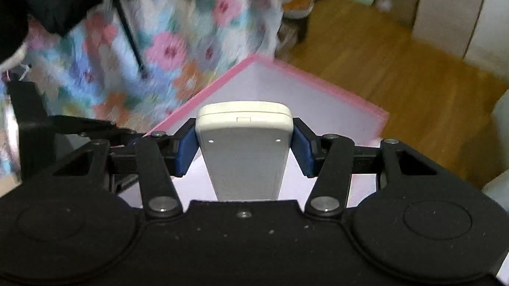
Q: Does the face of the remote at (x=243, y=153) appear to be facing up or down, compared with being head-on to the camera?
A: Down
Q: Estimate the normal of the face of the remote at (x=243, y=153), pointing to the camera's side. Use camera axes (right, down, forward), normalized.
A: x=0.02, y=0.76, z=-0.65
